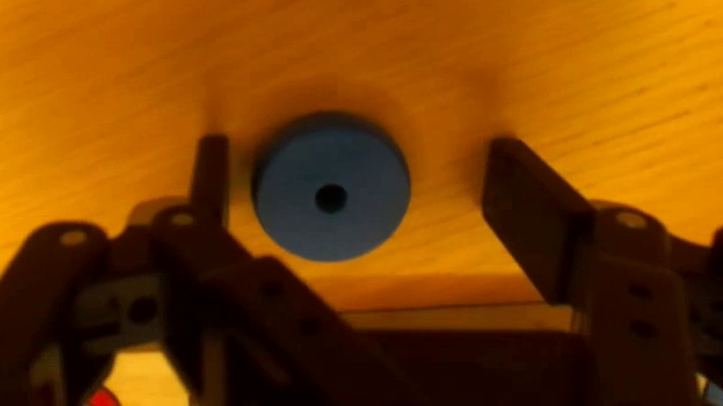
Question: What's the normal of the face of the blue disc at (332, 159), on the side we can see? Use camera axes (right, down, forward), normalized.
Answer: [0.14, 0.52, -0.84]

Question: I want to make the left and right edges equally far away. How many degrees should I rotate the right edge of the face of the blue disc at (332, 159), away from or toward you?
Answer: turn it 7° toward me

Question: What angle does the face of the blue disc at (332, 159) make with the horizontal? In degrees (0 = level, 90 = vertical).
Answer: 2°

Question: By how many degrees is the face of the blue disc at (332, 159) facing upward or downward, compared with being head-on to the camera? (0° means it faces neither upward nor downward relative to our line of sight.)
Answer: 28° downward

